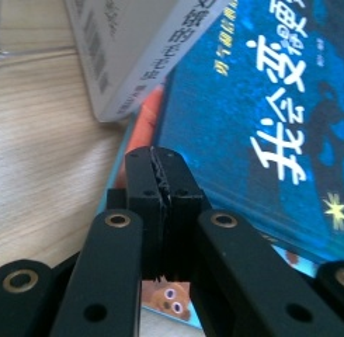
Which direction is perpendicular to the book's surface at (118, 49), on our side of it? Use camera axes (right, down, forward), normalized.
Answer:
(-0.82, 0.16, -0.55)
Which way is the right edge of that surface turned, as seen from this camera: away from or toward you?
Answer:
Toward
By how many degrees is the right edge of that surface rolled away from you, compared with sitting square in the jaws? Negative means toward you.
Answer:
-64
